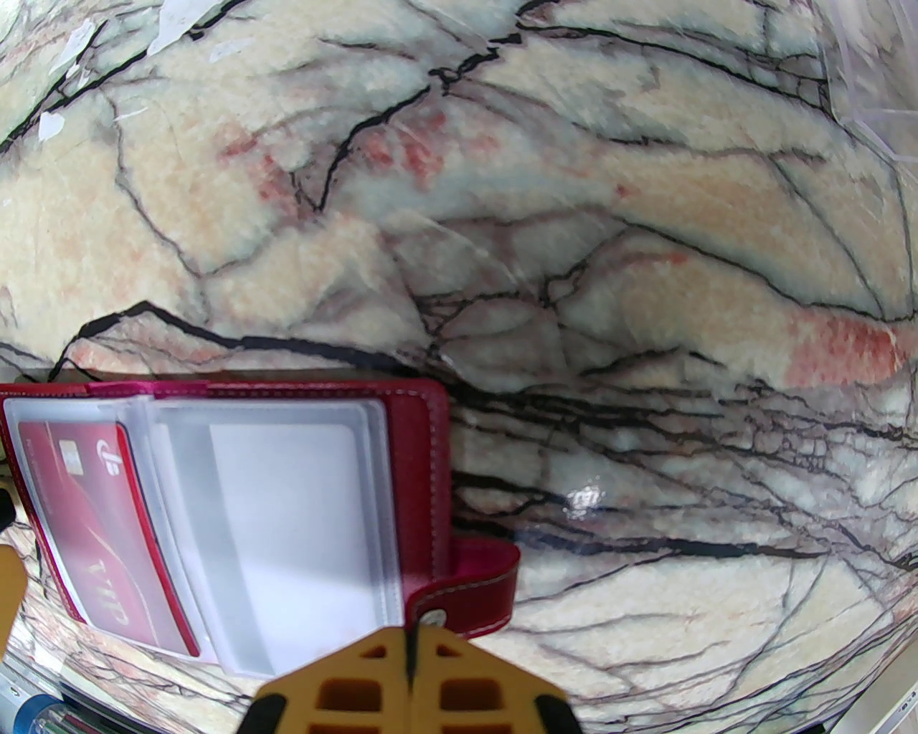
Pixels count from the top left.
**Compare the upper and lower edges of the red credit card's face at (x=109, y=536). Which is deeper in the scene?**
the lower edge

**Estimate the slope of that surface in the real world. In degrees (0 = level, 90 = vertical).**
0 deg

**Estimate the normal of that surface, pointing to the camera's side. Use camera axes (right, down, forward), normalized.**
(-0.01, 0.22, -0.98)

